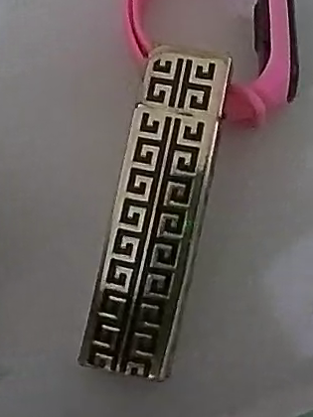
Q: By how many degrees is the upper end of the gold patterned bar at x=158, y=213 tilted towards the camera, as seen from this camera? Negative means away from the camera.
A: 1
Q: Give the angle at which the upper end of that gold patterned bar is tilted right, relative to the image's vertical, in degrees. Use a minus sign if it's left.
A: 13
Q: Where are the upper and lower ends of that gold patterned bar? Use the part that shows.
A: x=194, y=50 and x=117, y=373
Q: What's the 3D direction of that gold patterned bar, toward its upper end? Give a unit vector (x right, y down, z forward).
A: x=0.22, y=-0.97, z=-0.02
